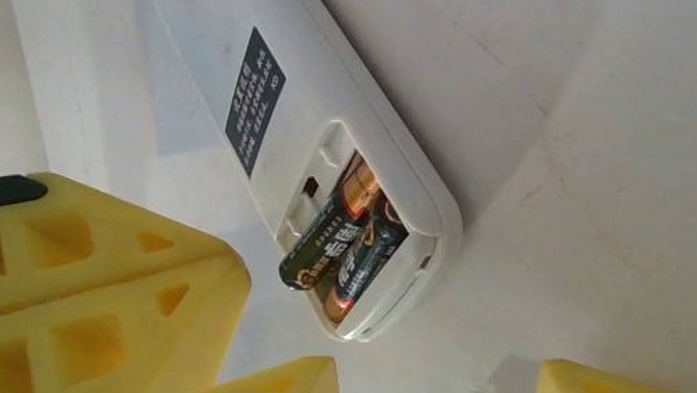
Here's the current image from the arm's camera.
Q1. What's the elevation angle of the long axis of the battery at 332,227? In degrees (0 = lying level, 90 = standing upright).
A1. 7°

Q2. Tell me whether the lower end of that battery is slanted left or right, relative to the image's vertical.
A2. left

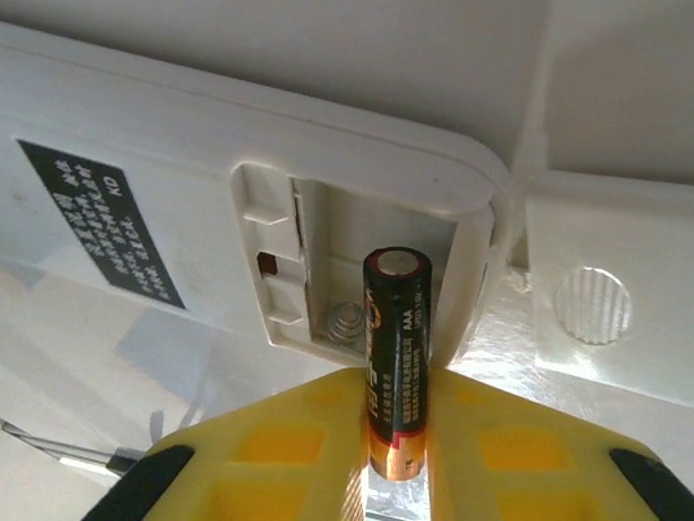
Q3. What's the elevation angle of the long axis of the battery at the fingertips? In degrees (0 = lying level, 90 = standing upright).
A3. 25°

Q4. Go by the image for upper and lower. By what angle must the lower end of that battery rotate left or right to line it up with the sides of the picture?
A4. turn it left by 1°

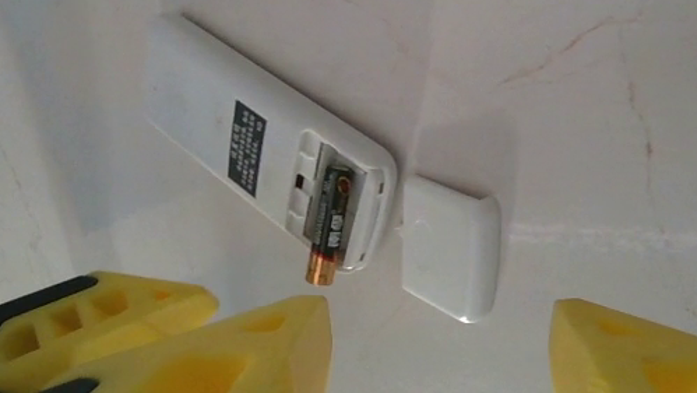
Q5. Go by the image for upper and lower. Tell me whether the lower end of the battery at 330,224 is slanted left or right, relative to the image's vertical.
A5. left

